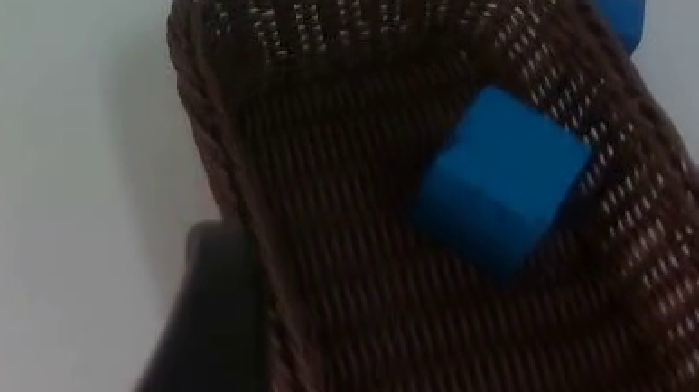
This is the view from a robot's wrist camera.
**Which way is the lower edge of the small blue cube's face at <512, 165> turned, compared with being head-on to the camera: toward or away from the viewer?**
Toward

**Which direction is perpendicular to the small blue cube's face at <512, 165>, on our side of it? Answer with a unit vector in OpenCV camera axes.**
x=0.18, y=-0.47, z=-0.86

